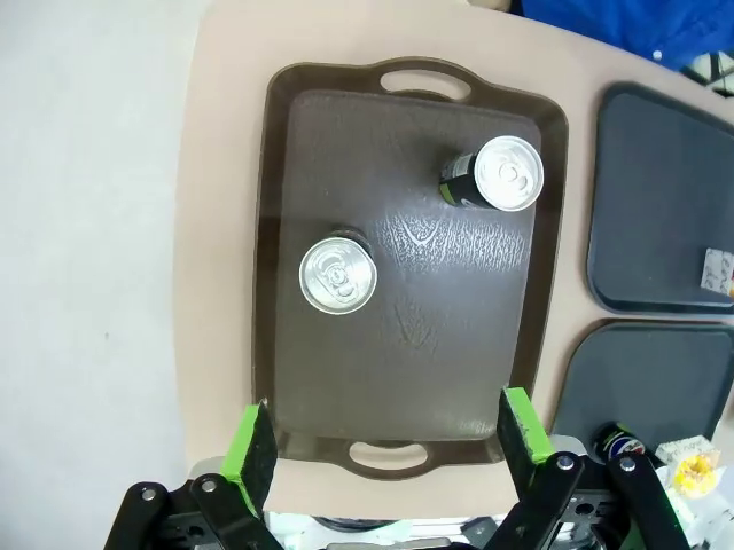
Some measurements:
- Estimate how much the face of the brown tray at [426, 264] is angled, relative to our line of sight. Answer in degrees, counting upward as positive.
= -9
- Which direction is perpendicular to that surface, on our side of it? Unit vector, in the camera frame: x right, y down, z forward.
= [0.04, 0.18, -0.98]
